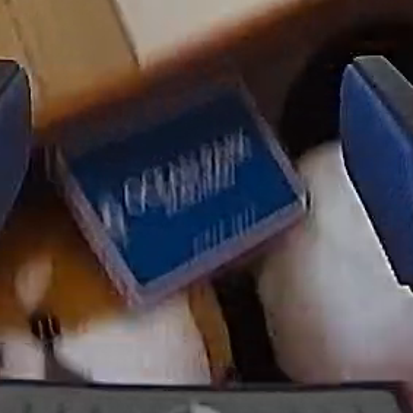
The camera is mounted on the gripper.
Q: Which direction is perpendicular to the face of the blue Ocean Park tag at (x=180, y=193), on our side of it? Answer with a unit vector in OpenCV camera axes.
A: (0.57, -0.27, -0.78)
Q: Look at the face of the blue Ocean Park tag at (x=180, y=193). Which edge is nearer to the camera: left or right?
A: left
